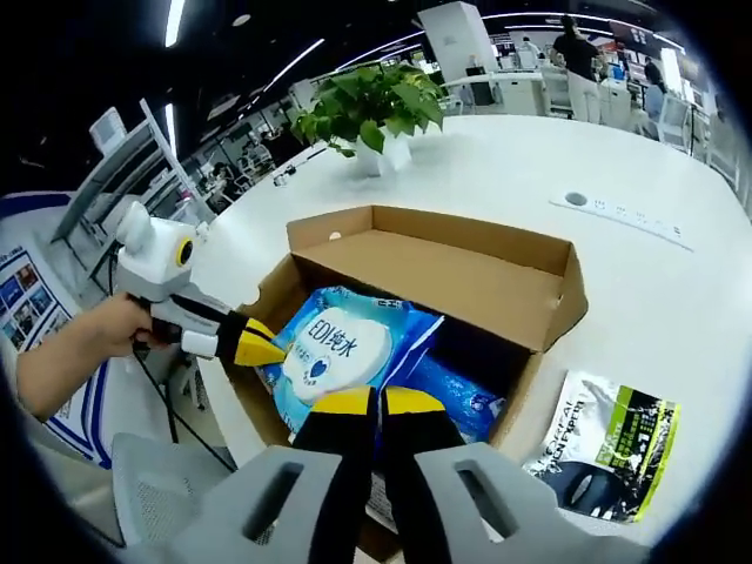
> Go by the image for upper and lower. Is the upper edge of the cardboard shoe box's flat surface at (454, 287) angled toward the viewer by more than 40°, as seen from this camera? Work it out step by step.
Normal (right, down, forward): [-0.03, -0.91, -0.42]
Result: no
